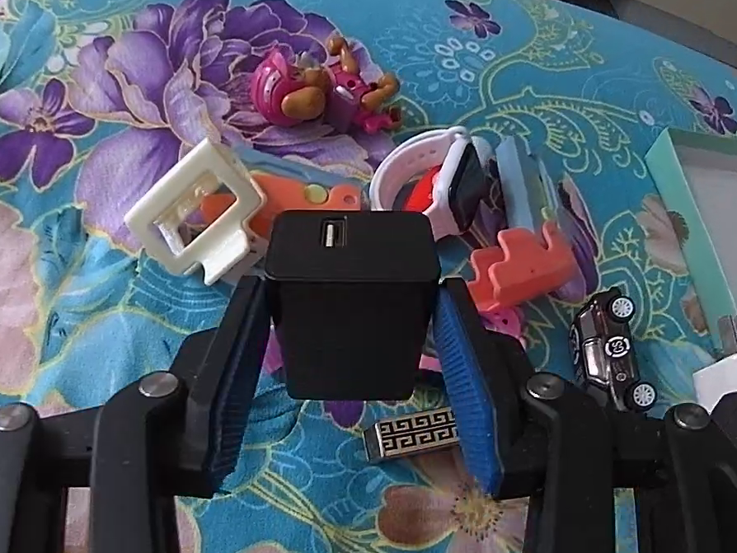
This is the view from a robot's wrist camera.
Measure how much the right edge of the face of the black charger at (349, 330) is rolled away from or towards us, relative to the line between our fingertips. 3° towards
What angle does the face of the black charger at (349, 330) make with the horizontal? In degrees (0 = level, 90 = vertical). 71°
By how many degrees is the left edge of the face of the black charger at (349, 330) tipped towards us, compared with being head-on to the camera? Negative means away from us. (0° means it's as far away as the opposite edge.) -3
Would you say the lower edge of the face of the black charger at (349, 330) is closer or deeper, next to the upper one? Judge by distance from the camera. deeper
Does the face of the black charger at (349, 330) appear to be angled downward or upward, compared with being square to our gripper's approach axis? down
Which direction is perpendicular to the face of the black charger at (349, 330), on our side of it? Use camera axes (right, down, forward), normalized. x=0.00, y=0.67, z=-0.74
